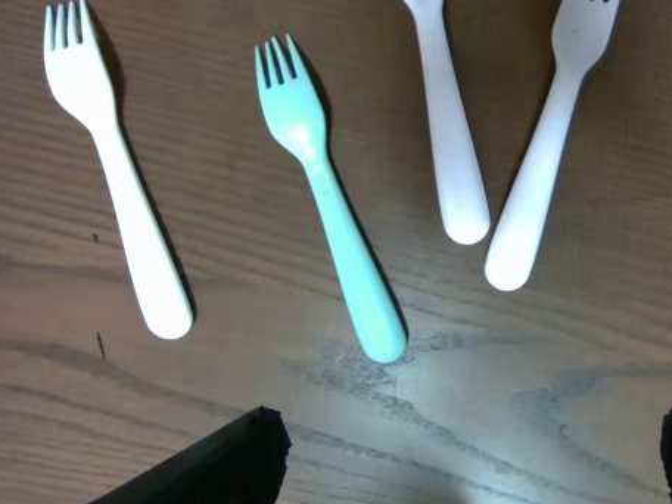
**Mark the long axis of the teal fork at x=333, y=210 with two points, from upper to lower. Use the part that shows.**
x=267, y=39 and x=391, y=361

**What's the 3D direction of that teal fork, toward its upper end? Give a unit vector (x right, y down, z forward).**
(-0.35, -0.93, -0.06)

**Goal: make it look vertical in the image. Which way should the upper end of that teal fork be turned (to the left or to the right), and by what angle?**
turn it 21° right

